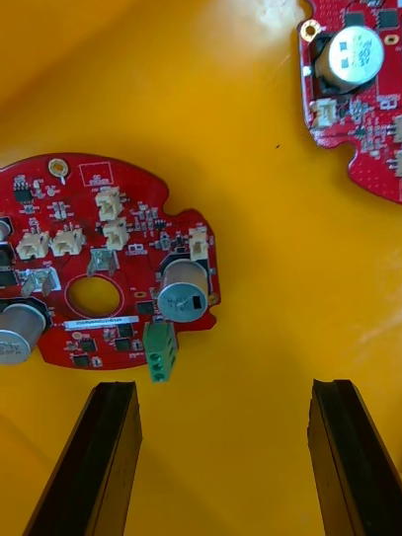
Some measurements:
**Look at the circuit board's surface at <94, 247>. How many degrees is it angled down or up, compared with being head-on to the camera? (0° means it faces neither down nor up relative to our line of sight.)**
31° down

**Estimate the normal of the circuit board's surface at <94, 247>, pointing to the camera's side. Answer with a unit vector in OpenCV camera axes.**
x=-0.01, y=0.55, z=-0.83

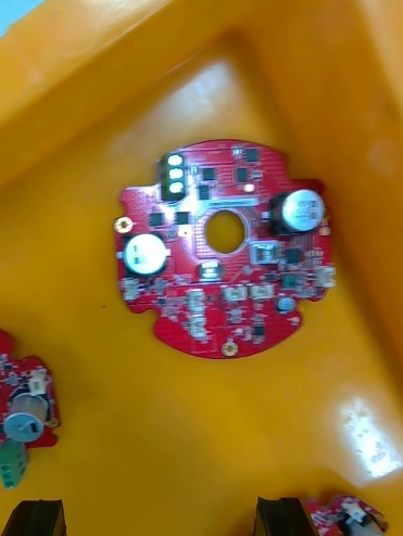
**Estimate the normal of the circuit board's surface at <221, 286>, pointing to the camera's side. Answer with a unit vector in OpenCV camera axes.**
x=0.16, y=0.02, z=-0.99

